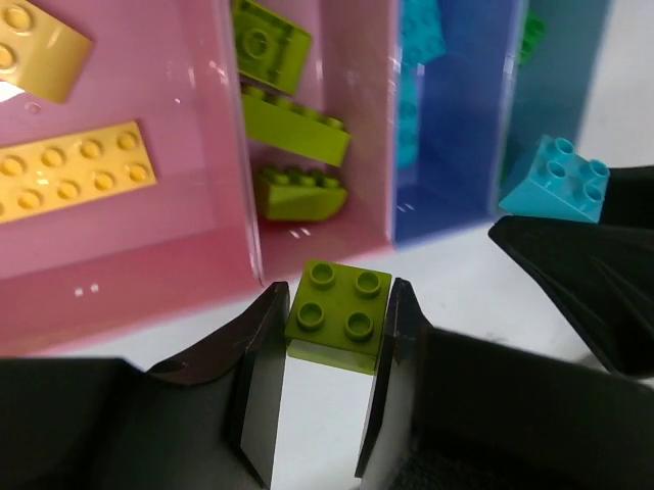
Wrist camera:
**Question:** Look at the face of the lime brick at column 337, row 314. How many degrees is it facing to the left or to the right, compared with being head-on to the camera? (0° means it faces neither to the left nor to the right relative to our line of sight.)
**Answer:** 2 deg to the right

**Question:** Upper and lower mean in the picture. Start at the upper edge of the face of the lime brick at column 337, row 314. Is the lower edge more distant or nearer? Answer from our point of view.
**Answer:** Nearer

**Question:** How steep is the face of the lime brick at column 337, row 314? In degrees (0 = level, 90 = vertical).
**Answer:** 62 deg

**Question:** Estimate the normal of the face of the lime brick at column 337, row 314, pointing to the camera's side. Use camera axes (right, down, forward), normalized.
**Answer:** x=0.01, y=-0.55, z=-0.84

